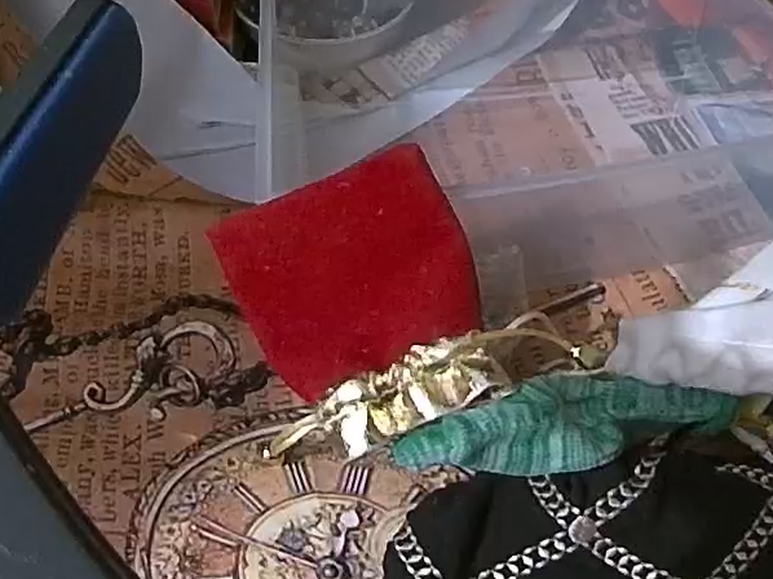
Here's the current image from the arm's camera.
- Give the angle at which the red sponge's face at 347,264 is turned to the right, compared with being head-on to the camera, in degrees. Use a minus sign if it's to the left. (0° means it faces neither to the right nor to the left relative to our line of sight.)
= -4
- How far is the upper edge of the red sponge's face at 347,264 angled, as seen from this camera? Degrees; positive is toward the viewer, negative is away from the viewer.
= 2
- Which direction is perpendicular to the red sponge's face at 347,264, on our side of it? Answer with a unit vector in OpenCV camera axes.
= [-0.03, 0.06, -1.00]
